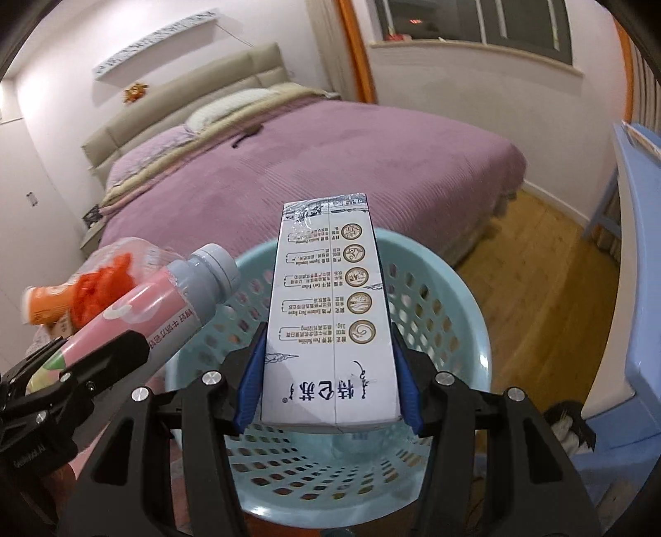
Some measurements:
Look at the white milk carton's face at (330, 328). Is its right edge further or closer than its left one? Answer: closer
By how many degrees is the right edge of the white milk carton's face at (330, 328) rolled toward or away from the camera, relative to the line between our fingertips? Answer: 10 degrees toward the camera
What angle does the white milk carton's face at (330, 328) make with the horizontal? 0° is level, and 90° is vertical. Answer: 5 degrees
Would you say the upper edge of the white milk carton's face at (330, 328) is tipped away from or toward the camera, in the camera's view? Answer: away from the camera
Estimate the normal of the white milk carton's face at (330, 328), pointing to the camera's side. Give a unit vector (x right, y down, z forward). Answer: x=-0.17, y=-0.60, z=-0.78
